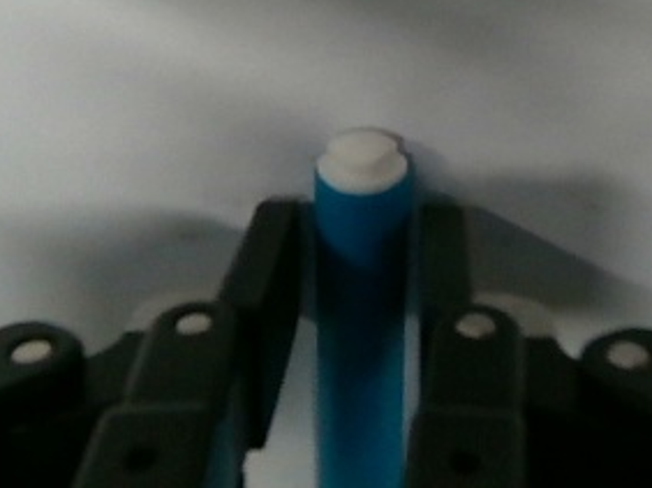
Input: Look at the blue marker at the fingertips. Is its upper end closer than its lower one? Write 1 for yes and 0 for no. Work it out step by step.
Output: Ends: upper (x=362, y=130); lower (x=363, y=487)
Axis, lower to upper (right, down, forward): (-0.02, -0.88, -0.48)
Result: 1
